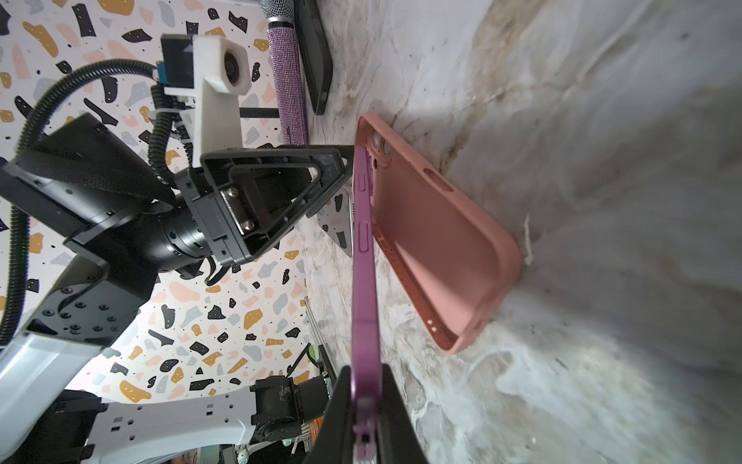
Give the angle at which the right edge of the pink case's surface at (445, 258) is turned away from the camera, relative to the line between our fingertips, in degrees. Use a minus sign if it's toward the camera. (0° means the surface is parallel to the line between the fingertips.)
-68

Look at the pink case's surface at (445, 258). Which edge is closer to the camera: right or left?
the right edge

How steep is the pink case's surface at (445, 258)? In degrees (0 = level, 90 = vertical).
2°

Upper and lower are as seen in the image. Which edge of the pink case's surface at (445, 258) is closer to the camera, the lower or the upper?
the upper edge

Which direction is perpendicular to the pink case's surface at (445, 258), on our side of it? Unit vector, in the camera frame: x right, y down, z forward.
(-0.92, 0.17, -0.36)

